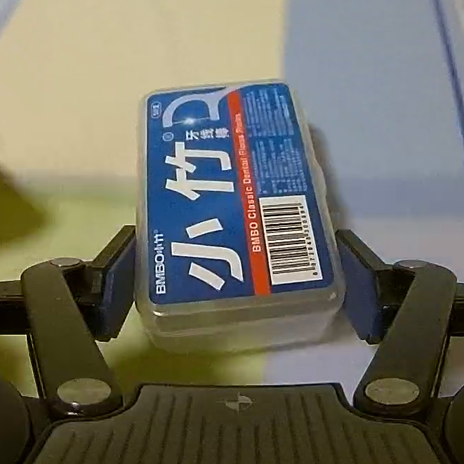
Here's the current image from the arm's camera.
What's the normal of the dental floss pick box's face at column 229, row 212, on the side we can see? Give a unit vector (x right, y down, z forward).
[-0.01, -0.47, -0.88]
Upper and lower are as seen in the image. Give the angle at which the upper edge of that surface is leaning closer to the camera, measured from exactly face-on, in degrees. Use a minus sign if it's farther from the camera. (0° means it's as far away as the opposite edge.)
-30
